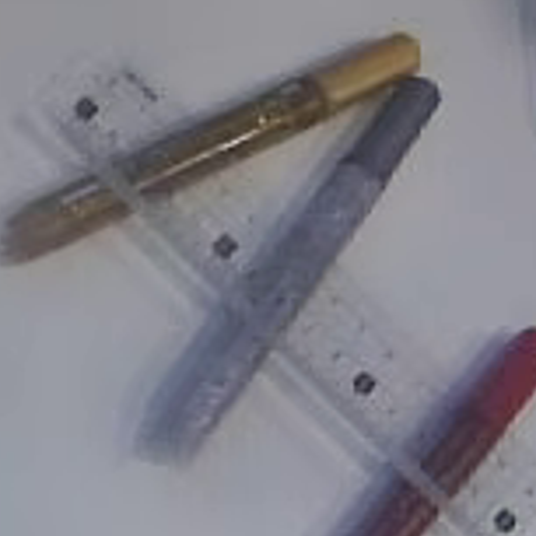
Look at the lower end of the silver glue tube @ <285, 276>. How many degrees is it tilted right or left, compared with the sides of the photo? 37 degrees left
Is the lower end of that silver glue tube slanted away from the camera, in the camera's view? No
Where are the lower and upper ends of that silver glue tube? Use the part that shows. <151, 456> and <430, 81>
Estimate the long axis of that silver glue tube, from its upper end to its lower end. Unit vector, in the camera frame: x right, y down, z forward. (-0.52, 0.73, -0.45)
